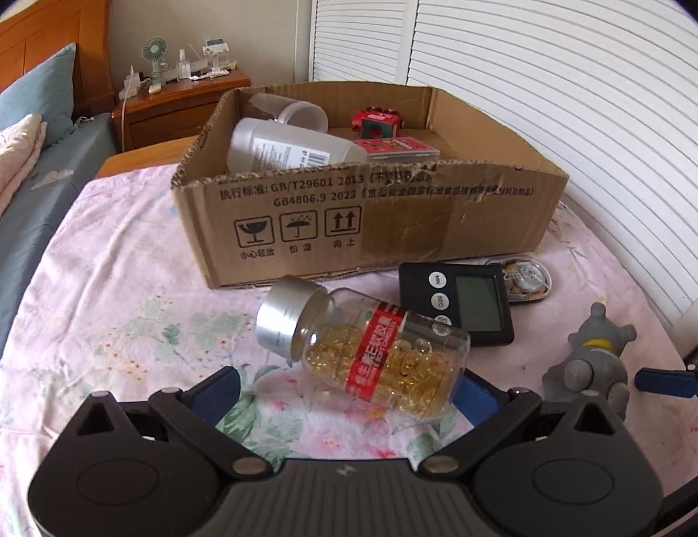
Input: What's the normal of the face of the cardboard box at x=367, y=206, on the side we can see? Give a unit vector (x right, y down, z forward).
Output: [0.21, 0.69, -0.70]
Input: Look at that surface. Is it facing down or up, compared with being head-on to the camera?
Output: down
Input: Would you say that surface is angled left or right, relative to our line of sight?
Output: right
